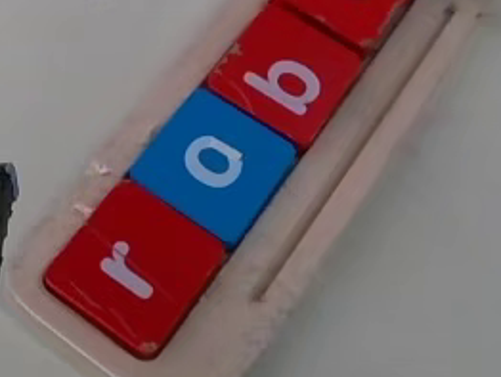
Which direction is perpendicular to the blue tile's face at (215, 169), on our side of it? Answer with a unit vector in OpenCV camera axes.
(0.15, -0.37, -0.92)

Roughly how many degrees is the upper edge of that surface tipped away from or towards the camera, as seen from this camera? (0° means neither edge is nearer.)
23° away from the camera

